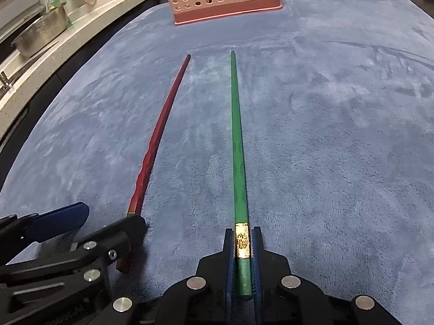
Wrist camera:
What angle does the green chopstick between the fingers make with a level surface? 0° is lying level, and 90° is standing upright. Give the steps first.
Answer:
Ends: lower (245, 299); upper (233, 51)
Axis, upper to lower (right, down, forward): x=-0.01, y=0.79, z=-0.62
Up: x=-0.27, y=-0.58, z=-0.77
Result: 1 degree
